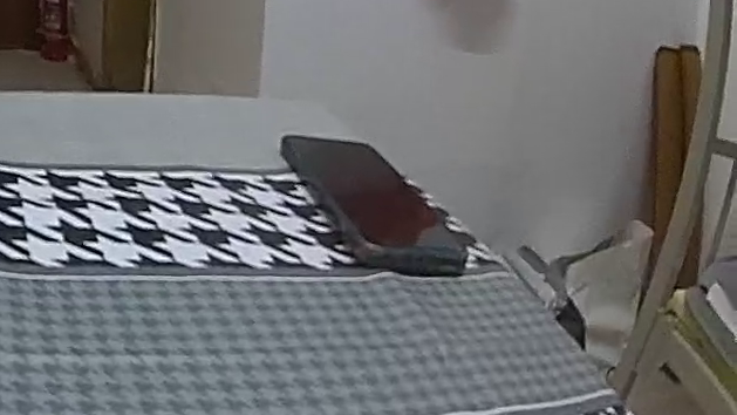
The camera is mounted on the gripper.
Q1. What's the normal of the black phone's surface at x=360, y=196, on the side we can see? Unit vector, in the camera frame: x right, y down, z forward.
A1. x=0.23, y=-0.90, z=-0.37

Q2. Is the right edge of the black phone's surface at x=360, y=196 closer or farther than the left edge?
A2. farther

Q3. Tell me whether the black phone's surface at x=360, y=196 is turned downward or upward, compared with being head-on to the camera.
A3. up

